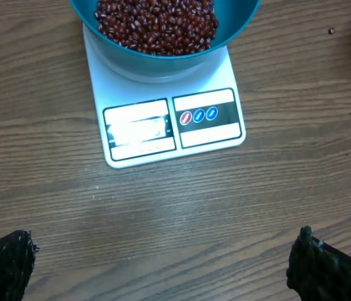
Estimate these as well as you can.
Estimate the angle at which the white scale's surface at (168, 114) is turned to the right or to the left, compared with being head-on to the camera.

7° to the right.

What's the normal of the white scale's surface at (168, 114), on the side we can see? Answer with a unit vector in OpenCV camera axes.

(0.14, -0.05, -0.99)

